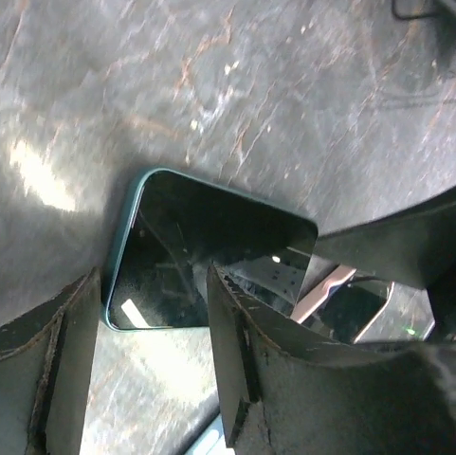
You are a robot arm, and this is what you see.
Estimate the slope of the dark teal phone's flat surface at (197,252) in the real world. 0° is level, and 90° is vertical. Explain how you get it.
Normal (right, down, forward): x=0.71, y=0.24, z=-0.66
Up: x=0.73, y=0.22, z=-0.65
Result: 1 deg
